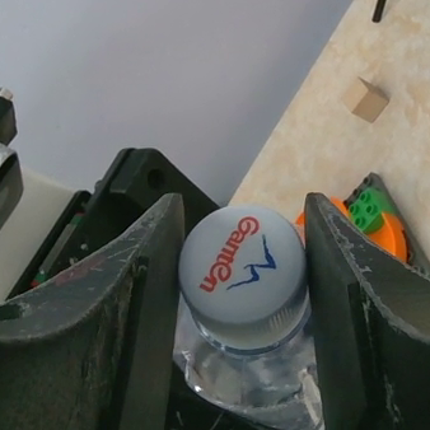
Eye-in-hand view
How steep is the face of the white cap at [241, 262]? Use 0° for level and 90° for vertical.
52 deg
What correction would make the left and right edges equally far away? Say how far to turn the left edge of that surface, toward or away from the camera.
turn it toward the camera by 4 deg
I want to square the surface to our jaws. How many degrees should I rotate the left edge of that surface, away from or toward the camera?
turn it toward the camera by 3 deg
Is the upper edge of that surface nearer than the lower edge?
no
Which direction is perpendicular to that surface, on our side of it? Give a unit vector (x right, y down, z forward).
[-0.10, -0.39, -0.91]
